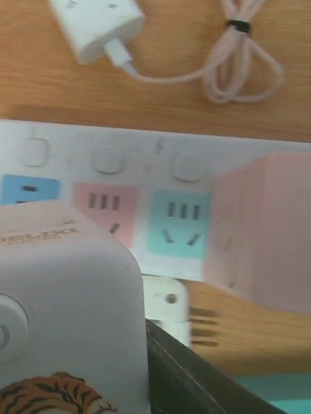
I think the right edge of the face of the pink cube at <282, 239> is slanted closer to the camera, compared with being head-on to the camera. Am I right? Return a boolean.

false

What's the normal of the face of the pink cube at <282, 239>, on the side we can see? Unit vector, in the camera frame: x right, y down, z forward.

[0.16, -0.04, -0.99]

